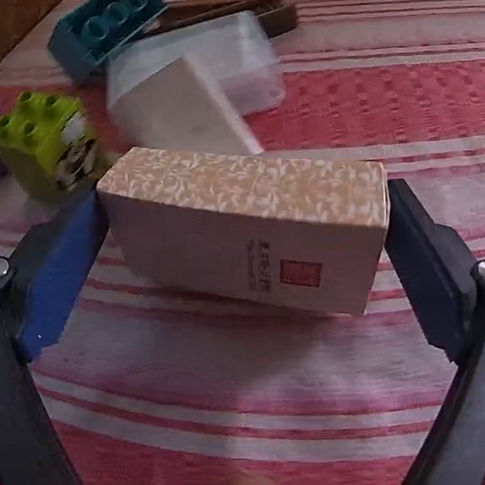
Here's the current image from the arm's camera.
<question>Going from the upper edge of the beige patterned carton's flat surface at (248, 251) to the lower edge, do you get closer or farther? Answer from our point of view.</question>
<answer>farther</answer>
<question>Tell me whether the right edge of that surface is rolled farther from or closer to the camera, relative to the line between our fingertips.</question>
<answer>closer</answer>
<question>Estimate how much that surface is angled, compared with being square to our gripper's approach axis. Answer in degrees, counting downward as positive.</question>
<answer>9</answer>
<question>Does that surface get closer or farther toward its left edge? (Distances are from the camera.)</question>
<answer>farther</answer>
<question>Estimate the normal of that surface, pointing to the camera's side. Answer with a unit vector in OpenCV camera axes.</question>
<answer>[-0.24, 0.72, -0.66]</answer>
